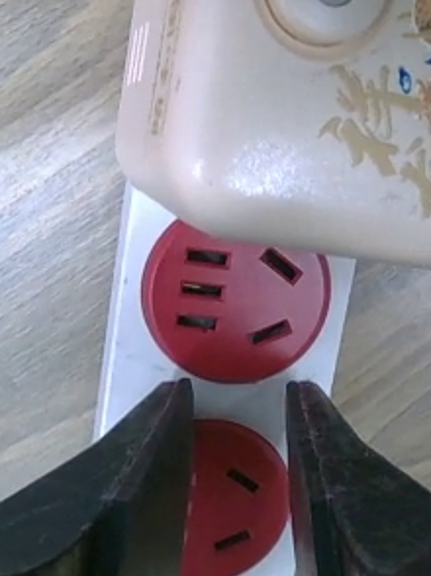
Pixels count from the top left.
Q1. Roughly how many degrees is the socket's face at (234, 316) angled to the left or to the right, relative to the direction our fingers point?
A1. to the right by 12°

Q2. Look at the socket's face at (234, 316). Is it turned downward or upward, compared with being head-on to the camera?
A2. downward

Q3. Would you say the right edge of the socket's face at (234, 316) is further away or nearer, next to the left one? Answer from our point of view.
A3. further away

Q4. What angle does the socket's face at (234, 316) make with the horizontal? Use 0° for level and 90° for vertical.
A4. 9°

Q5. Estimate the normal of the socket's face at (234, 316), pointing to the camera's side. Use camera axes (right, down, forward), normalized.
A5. x=0.11, y=0.31, z=-0.94

